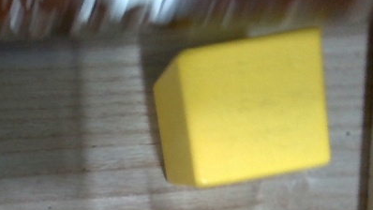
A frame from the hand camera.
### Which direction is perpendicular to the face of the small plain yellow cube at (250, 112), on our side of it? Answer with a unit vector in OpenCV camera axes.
(0.27, -0.20, -0.94)

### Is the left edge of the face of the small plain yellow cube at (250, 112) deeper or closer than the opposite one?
closer

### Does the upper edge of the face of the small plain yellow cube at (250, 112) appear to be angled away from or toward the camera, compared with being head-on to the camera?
away from the camera

